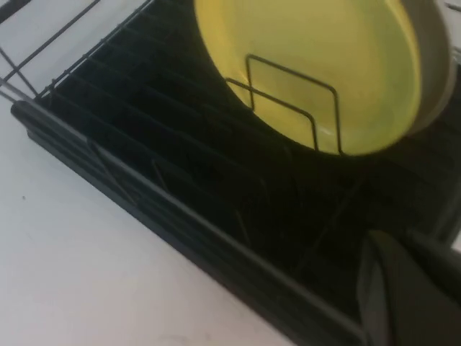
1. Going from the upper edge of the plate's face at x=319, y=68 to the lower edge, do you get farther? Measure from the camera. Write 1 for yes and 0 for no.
1
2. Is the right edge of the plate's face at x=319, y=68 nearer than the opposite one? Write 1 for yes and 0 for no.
1
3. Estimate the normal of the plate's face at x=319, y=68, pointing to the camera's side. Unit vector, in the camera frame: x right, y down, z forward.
[-0.64, 0.64, -0.43]
